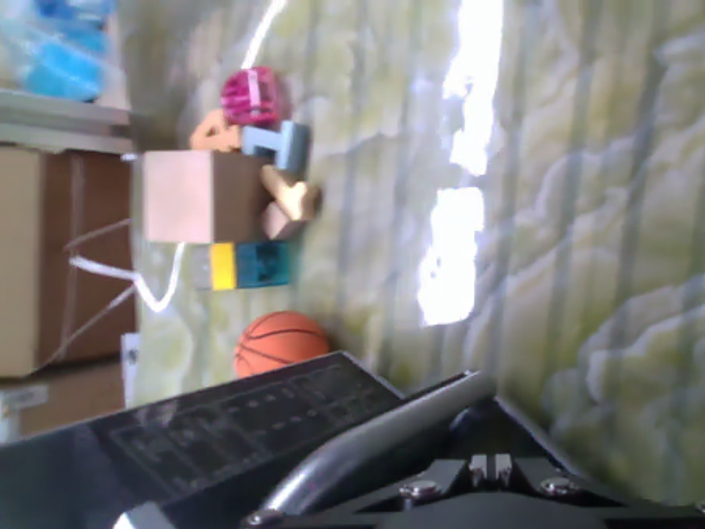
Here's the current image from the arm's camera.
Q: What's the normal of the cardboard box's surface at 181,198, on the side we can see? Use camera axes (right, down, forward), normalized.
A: [-0.56, 0.07, -0.83]
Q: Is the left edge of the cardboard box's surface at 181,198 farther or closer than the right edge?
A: farther
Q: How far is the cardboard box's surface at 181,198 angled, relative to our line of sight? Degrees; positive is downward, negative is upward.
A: 0
